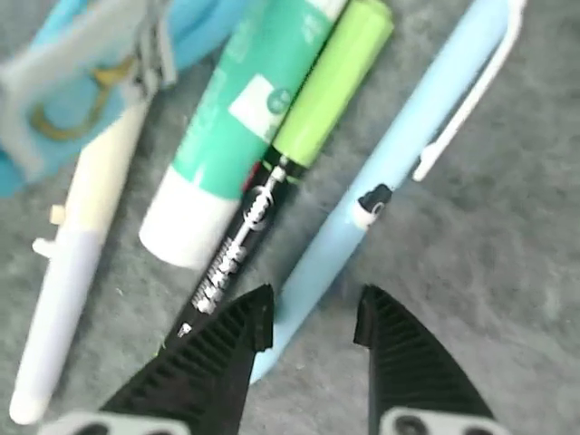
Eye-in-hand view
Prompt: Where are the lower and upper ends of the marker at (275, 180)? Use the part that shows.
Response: (175, 350) and (380, 0)

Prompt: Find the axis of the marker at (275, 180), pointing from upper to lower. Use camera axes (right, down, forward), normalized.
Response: (-0.50, 0.80, 0.33)

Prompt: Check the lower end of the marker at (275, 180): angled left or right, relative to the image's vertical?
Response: Left

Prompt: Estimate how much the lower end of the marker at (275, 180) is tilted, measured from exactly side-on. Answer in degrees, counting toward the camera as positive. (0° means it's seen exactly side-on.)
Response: -20

